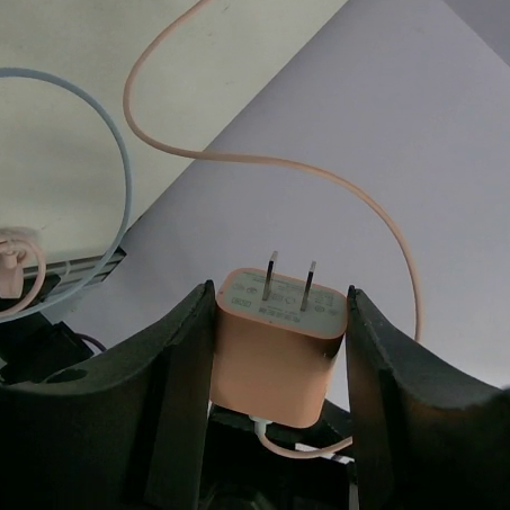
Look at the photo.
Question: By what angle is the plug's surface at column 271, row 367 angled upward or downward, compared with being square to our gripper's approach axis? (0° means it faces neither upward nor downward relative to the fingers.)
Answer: up by 21°

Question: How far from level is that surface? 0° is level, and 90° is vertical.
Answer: 76°

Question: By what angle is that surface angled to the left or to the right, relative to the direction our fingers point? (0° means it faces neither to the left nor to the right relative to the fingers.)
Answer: left by 7°

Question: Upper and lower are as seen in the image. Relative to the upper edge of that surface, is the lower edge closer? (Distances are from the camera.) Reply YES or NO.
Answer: NO

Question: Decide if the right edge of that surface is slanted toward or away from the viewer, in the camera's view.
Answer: toward

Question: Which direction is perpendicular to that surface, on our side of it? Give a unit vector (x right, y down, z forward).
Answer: (-0.22, 0.51, -0.83)

